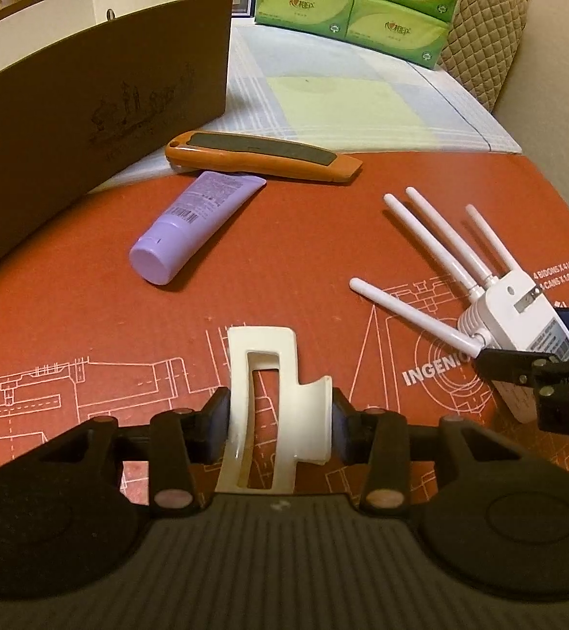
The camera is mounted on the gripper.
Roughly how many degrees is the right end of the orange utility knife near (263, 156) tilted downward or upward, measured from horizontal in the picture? down by 7 degrees
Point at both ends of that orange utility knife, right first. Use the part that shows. (360, 172) and (166, 148)
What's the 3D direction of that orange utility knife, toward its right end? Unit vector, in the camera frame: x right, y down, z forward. [0.98, 0.07, 0.19]
